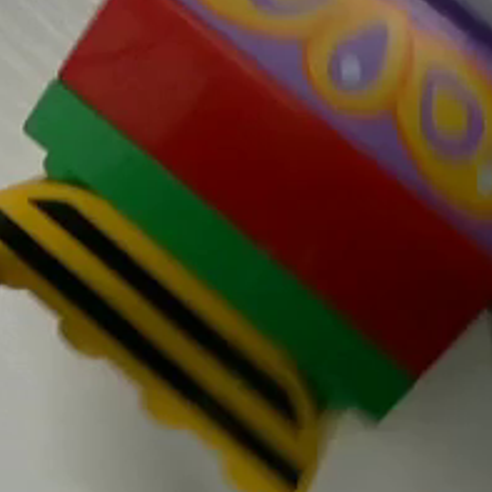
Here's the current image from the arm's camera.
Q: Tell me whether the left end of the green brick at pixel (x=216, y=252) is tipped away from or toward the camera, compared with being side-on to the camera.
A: away
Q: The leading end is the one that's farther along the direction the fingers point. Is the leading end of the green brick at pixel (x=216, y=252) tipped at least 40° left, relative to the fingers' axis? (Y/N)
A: Y
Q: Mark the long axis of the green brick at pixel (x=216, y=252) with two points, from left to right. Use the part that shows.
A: (x=38, y=100) and (x=395, y=404)
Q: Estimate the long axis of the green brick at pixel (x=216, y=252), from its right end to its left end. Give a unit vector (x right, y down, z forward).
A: [-0.76, -0.64, 0.12]
